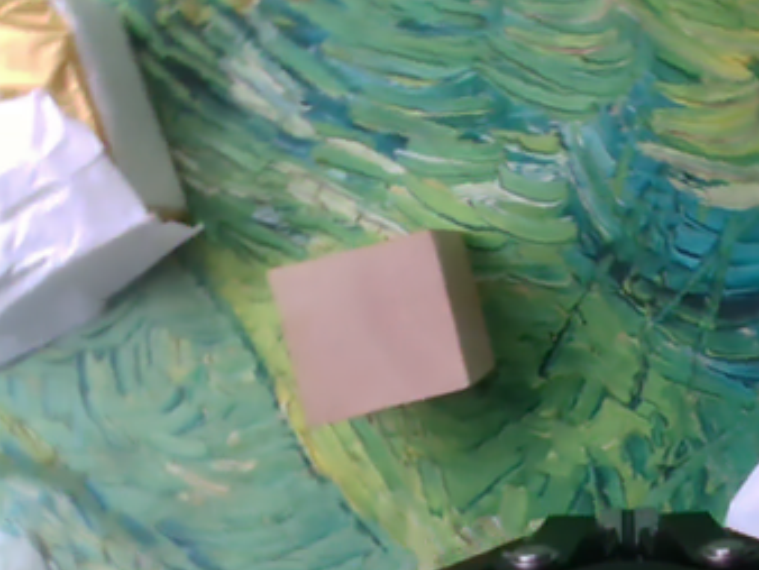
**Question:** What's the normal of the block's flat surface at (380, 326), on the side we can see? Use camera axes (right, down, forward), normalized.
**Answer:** (-0.26, 0.04, -0.96)

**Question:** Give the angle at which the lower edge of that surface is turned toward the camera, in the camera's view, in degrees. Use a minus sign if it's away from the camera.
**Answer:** -5

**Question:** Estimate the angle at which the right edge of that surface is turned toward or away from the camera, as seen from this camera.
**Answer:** toward the camera by 15 degrees

